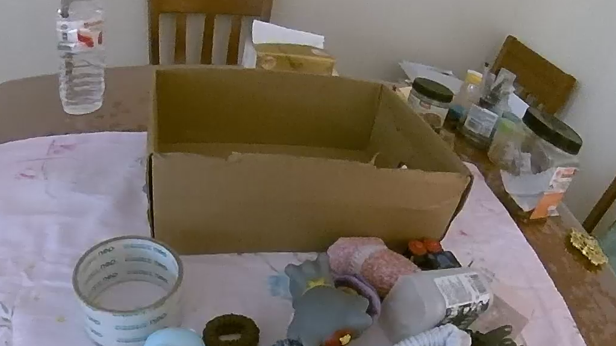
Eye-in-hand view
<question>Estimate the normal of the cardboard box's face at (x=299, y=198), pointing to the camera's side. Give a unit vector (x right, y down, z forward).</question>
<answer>[0.23, 0.58, -0.78]</answer>
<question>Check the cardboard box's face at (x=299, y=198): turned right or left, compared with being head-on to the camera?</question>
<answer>Right.</answer>
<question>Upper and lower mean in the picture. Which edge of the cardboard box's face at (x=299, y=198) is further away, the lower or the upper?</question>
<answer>The lower edge.</answer>
